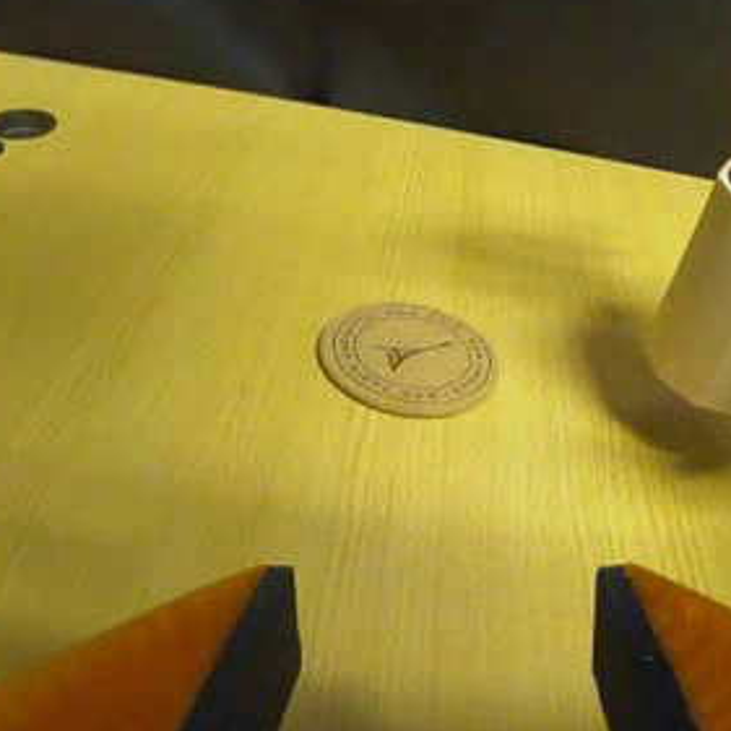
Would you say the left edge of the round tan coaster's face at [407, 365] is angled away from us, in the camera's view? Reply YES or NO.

NO

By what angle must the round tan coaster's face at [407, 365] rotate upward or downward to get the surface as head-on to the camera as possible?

turn it down by 48°

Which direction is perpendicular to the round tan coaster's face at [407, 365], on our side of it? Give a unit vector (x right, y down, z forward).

[0.16, -0.73, -0.66]

